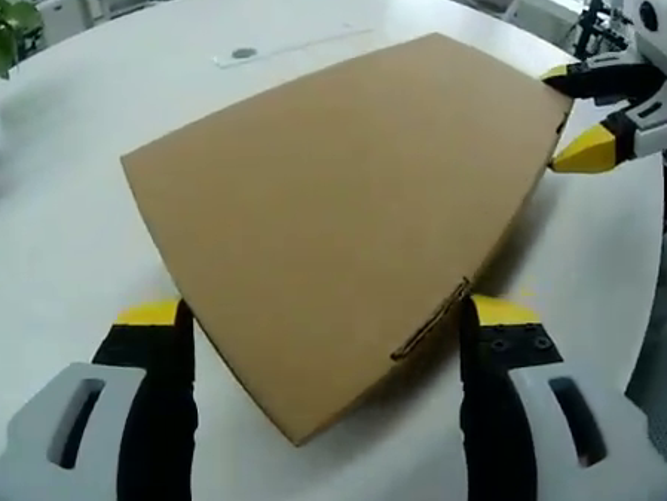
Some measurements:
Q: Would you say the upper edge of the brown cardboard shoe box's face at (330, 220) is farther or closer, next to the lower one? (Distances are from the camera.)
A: farther
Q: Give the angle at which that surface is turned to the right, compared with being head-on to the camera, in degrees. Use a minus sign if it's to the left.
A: 4
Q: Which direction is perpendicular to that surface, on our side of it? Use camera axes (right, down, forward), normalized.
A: [0.07, -0.48, -0.87]
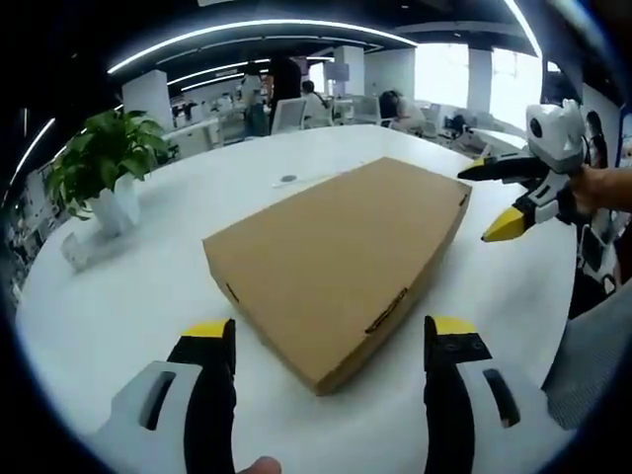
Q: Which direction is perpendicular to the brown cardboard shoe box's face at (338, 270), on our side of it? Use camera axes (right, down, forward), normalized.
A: [-0.06, -0.76, -0.64]
